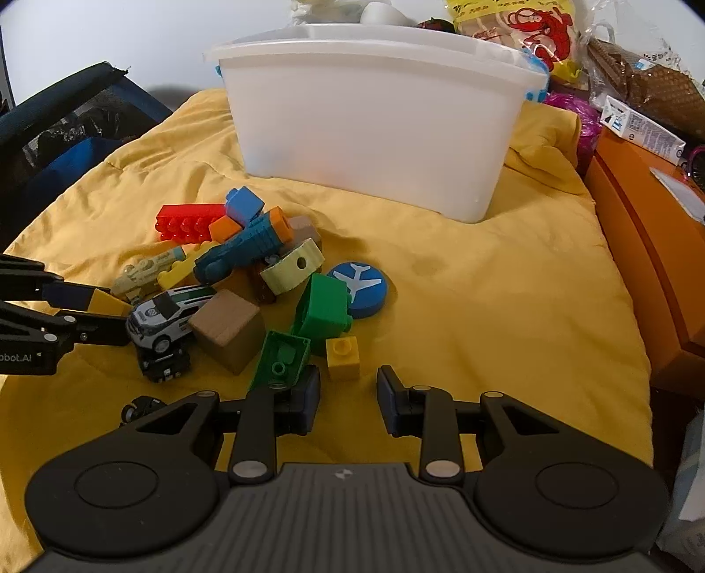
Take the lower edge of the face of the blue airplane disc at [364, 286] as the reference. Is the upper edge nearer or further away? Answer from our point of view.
further away
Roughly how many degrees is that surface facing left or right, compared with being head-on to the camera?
3 deg right
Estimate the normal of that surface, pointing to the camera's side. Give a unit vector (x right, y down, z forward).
[0.02, -0.68, -0.74]
